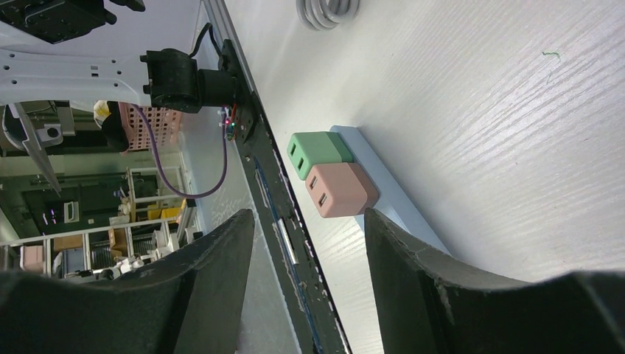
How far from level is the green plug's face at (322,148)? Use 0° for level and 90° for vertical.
86°
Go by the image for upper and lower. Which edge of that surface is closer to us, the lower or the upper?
lower
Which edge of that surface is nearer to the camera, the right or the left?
left
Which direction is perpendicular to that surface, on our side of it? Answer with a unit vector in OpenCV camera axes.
(0.29, -0.67, -0.68)
